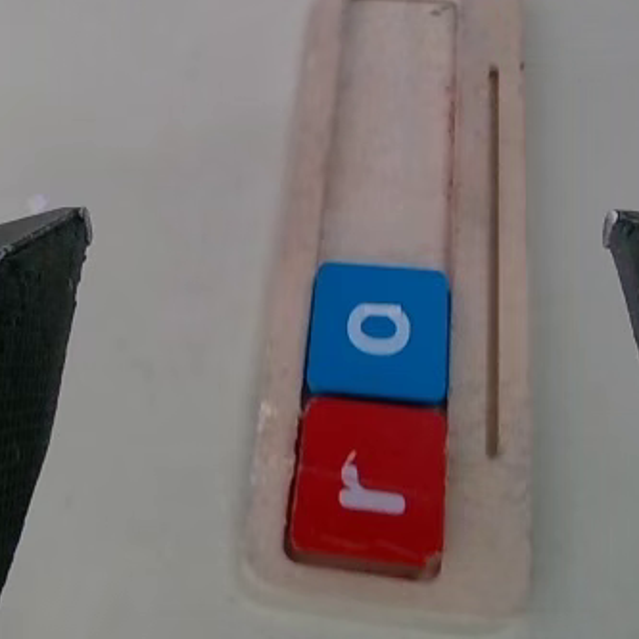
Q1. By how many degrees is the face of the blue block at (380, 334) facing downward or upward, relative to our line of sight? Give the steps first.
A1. Normal (right, down, forward): (-0.03, -0.29, -0.96)
Result: upward by 16°

